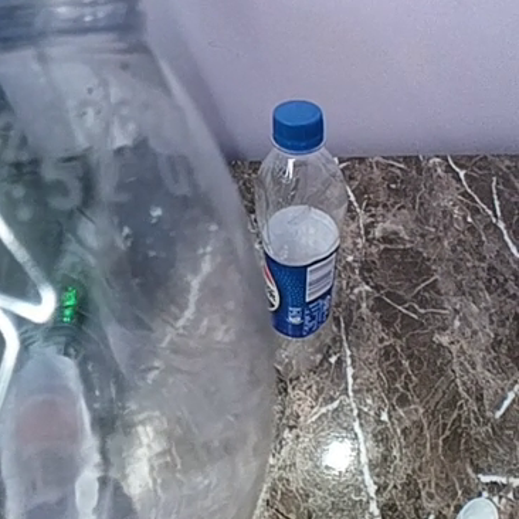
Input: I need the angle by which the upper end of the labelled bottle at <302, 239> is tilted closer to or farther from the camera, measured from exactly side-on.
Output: 40 degrees closer
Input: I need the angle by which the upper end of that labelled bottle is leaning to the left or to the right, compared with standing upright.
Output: 3 degrees left
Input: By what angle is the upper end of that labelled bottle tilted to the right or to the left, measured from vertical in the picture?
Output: 2 degrees left
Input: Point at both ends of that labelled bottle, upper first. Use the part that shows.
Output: <291, 102> and <301, 376>
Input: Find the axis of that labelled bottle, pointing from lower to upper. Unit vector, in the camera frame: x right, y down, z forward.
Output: x=-0.08, y=-0.77, z=-0.63
